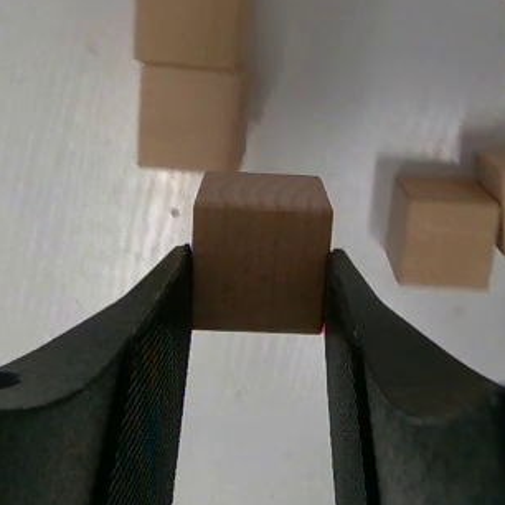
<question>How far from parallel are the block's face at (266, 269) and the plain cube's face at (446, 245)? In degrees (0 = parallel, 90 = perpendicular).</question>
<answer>4°</answer>
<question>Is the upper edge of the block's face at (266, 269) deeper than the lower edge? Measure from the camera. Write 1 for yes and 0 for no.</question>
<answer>0</answer>
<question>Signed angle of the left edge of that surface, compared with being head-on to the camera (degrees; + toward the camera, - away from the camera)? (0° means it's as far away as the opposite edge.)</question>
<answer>-1</answer>
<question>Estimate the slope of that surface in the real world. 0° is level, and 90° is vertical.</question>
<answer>4°</answer>
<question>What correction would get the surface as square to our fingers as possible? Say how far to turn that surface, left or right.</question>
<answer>turn it 2° left</answer>
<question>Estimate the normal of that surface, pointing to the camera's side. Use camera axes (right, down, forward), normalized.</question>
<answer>[-0.03, 0.30, -0.95]</answer>
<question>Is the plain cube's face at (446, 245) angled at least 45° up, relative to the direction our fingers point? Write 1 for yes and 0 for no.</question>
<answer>0</answer>
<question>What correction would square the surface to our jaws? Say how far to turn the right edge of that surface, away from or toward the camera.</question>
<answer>turn it 1° away from the camera</answer>
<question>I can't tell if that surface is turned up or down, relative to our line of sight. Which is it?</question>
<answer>down</answer>
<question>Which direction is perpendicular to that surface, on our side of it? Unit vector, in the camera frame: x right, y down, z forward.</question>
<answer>[-0.07, 0.35, -0.93]</answer>
